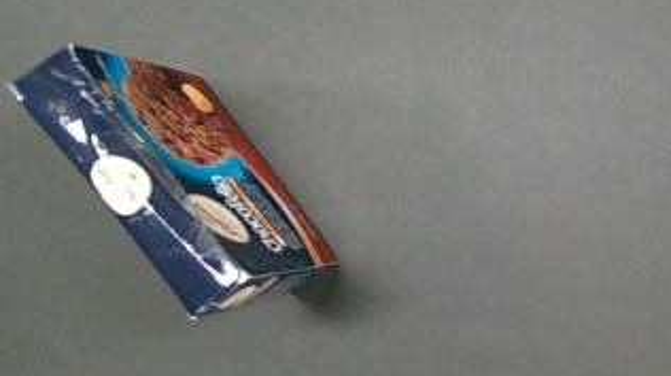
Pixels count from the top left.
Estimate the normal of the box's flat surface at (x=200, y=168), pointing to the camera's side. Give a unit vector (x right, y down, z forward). (0.74, -0.58, -0.34)
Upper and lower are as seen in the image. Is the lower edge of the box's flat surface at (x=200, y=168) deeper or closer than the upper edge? Closer
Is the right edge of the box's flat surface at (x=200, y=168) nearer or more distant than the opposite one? More distant
